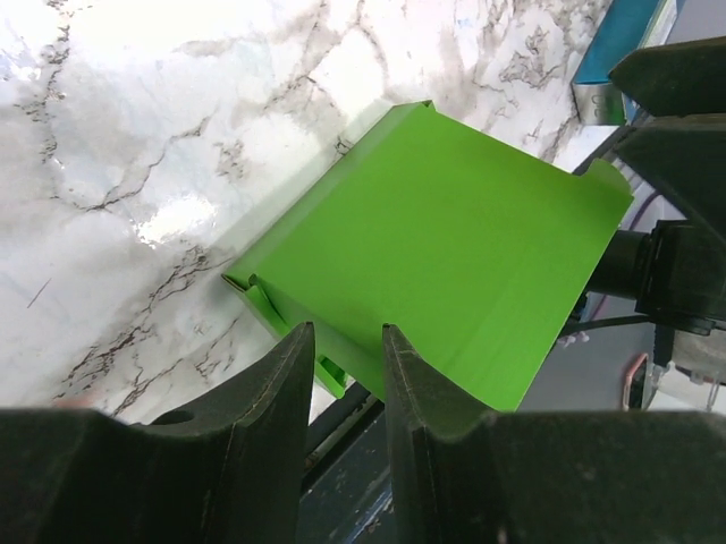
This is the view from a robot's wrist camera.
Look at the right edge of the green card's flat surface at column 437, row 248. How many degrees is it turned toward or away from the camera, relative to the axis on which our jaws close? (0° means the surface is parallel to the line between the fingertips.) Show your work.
Normal (right, down, forward): [-0.01, -0.47, -0.88]
Line between the fingertips: [1.00, 0.00, -0.01]
Result: 0 deg.
